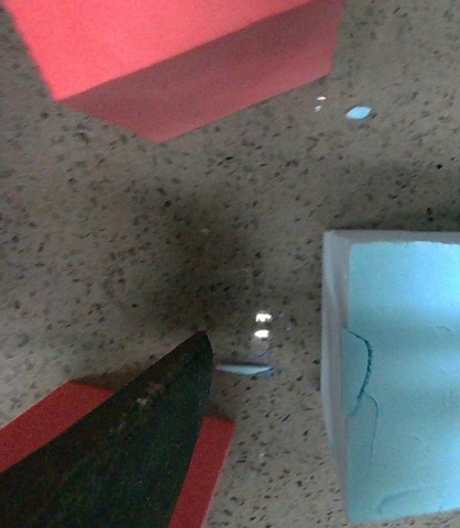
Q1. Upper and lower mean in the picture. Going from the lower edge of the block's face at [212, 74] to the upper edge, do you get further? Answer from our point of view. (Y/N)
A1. N

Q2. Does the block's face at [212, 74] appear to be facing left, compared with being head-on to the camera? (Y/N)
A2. N

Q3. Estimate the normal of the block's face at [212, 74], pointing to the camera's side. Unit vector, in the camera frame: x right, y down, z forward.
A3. (0.42, 0.91, 0.05)

